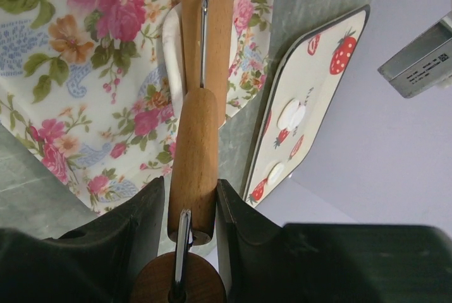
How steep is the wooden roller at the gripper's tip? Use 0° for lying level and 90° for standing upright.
43 degrees
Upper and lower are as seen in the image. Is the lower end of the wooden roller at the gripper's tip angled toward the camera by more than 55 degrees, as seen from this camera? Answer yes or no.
no
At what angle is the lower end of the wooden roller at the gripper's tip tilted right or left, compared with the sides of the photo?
left by 3 degrees
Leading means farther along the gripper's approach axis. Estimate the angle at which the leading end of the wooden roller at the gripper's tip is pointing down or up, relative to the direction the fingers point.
up by 4 degrees
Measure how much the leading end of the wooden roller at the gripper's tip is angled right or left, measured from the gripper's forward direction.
right by 2 degrees
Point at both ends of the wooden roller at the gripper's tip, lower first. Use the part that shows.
<193, 244> and <200, 88>
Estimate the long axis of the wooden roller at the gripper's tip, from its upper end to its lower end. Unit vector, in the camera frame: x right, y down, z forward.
x=0.02, y=0.81, z=-0.58
